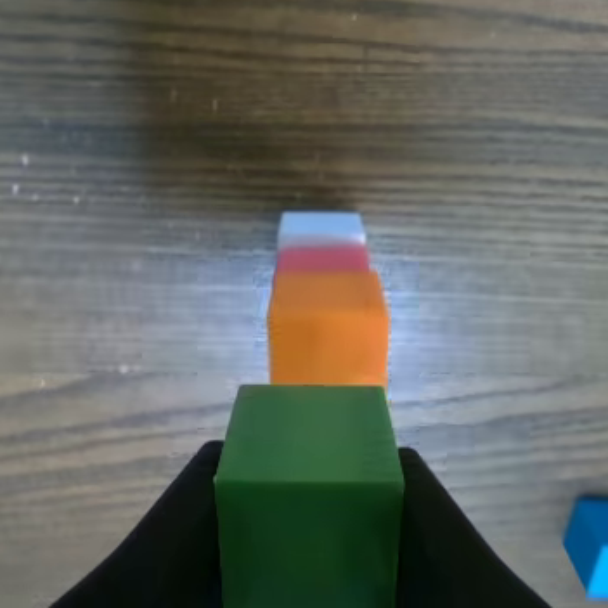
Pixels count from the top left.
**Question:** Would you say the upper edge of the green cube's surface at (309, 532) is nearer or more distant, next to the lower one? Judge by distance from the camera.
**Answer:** Nearer

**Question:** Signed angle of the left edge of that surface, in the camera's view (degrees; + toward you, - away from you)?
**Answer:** -1

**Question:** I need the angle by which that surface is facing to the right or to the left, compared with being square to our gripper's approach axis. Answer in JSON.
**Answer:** {"direction": "left", "degrees": 1}

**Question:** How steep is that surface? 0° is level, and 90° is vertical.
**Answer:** 7°

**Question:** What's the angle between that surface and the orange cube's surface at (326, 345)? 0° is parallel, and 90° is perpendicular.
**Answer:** 4°

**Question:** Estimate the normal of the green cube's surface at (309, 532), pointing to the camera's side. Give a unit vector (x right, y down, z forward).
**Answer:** (-0.03, 0.27, -0.96)

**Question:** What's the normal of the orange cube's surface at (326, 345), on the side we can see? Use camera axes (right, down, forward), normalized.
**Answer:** (-0.06, 0.33, -0.94)

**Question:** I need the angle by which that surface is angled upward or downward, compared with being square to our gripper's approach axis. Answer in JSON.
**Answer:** {"direction": "up", "degrees": 9}

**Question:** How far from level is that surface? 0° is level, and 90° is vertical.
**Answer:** 4°

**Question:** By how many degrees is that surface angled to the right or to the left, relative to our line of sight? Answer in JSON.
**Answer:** {"direction": "left", "degrees": 1}

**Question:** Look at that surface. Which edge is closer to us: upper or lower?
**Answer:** Upper

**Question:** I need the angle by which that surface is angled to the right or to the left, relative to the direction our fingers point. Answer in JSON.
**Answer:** {"direction": "left", "degrees": 2}

